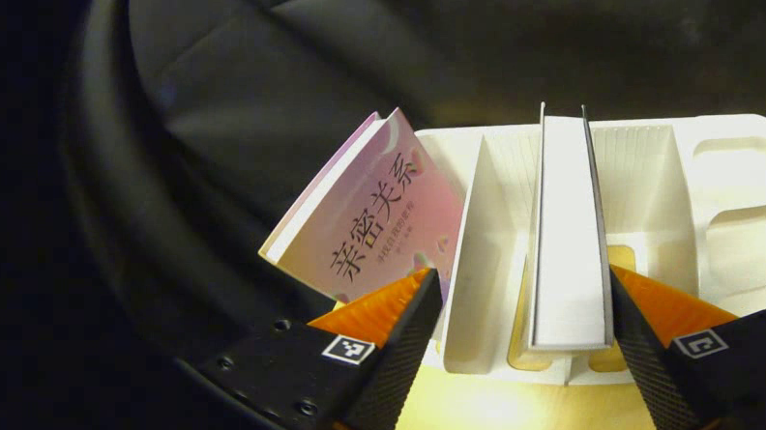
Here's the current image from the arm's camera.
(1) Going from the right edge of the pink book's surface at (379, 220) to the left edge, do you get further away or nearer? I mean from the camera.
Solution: nearer
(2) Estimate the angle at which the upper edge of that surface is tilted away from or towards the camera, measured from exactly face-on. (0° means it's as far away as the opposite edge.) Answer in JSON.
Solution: {"direction": "towards", "degrees": 5}
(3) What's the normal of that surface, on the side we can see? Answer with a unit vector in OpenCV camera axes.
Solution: [0.67, 0.05, -0.74]
